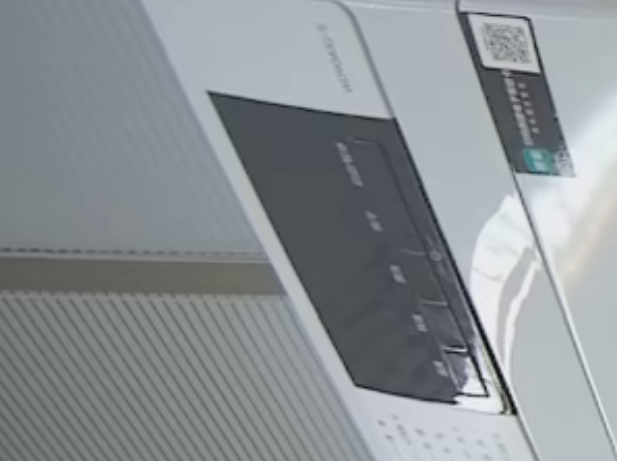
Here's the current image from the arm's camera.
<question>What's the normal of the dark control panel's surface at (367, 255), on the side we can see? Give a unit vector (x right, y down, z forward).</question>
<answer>(-0.59, 0.52, -0.61)</answer>
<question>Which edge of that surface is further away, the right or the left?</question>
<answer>the left edge</answer>
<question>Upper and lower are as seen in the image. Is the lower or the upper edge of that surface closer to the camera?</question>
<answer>the upper edge</answer>
